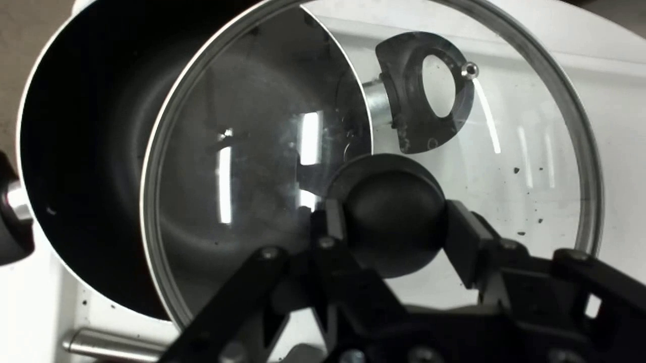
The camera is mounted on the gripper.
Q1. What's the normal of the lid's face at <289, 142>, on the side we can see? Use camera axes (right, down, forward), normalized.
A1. (0.09, 0.06, -0.99)

